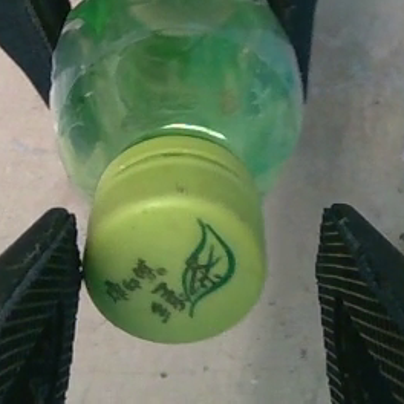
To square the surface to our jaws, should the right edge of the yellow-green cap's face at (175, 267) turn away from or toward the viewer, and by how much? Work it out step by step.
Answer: Normal (right, down, forward): x=0.03, y=0.55, z=-0.83
Line between the fingertips: x=1.00, y=-0.01, z=-0.01
Result: turn it 2 degrees toward the viewer
